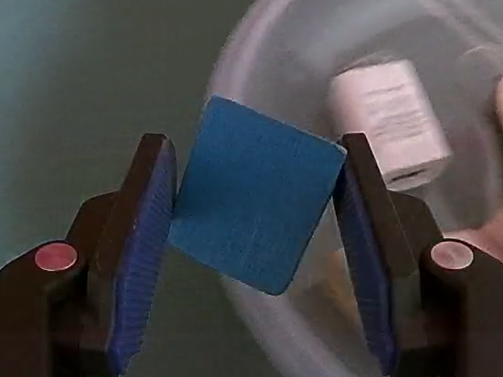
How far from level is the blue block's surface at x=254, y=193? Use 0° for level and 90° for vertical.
50°
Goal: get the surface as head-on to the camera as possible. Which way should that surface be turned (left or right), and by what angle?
Turn it right by 19°
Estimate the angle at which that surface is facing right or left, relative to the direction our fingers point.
Left by 18°
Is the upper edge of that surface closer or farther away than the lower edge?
Closer
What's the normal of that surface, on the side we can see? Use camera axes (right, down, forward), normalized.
[-0.30, 0.35, -0.89]
